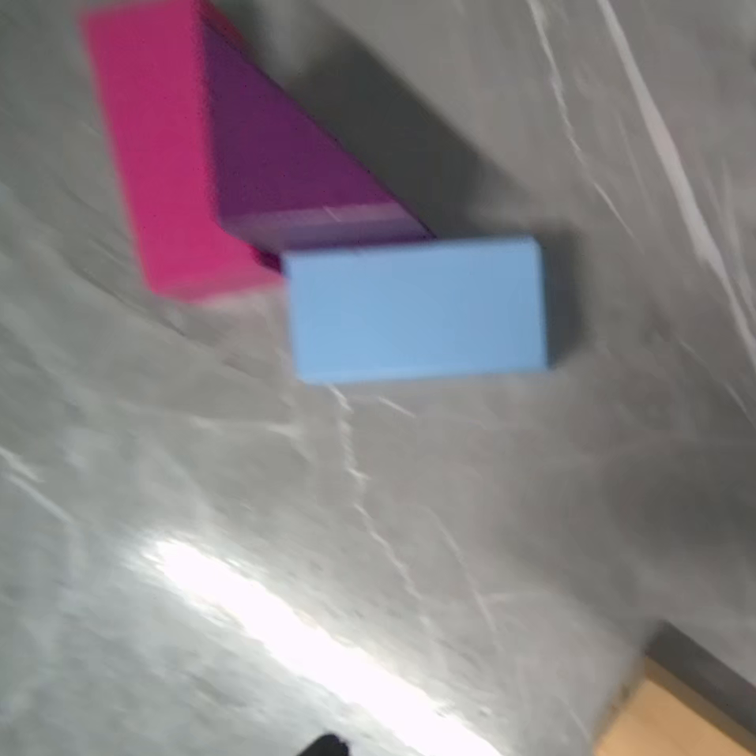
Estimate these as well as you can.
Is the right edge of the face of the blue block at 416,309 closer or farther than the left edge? closer
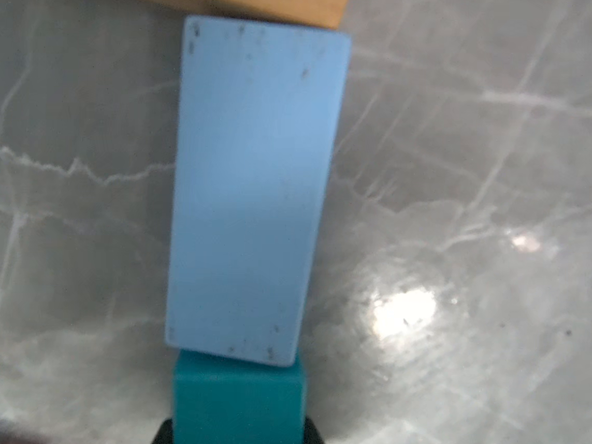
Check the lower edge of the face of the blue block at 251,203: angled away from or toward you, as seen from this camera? away from me
